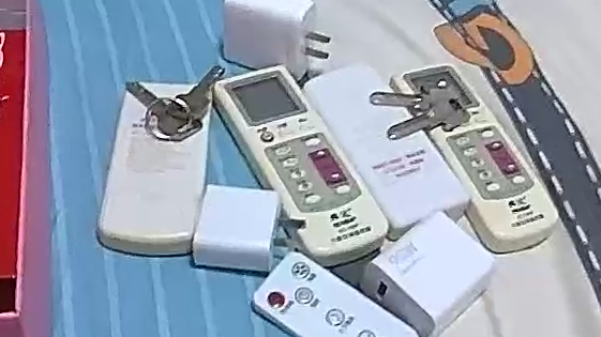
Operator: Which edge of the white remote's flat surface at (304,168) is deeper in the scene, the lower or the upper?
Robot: The upper edge
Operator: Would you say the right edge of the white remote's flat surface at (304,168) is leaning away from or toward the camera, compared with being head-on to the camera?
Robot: Away from the camera
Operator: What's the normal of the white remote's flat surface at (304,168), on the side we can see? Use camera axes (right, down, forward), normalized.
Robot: [0.14, -0.67, -0.73]
